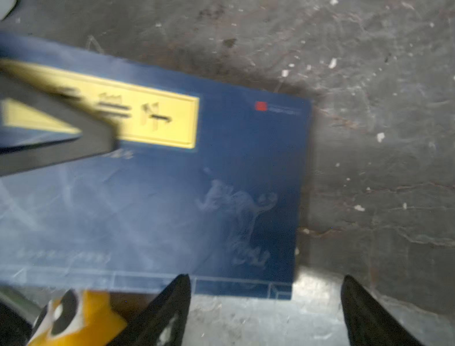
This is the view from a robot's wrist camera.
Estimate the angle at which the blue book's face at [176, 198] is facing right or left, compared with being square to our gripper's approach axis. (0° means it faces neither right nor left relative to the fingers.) right by 6 degrees
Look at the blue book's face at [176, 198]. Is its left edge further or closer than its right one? further
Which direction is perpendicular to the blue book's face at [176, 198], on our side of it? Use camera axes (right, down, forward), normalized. x=-0.08, y=-0.02, z=-1.00
